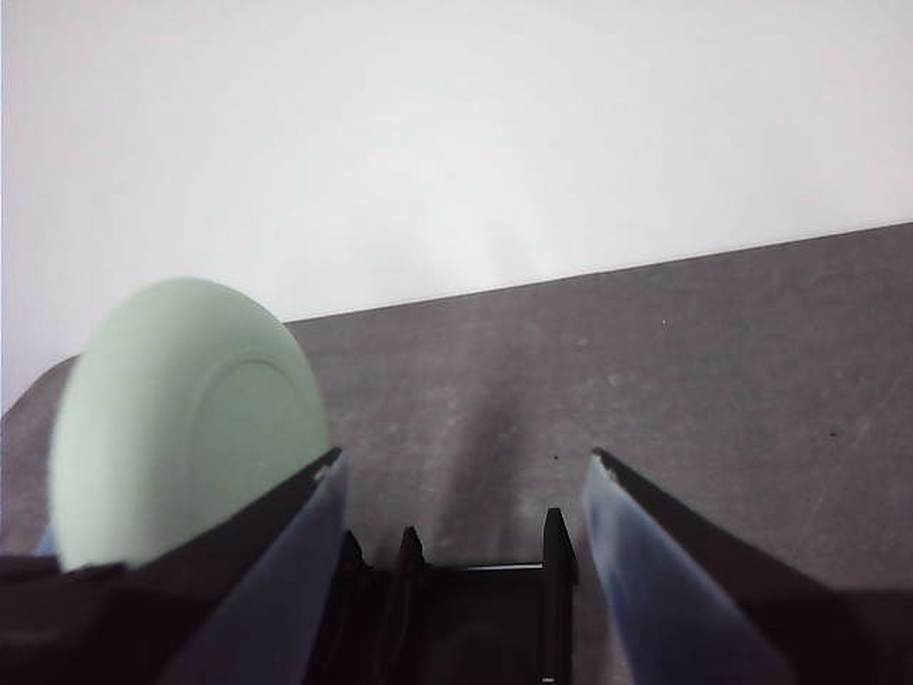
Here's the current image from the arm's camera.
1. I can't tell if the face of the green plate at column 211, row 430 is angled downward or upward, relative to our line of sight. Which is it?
upward
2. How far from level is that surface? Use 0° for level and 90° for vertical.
85 degrees
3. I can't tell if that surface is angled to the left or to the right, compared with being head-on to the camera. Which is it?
to the right
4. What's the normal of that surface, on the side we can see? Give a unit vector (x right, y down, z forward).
(0.92, -0.19, -0.33)
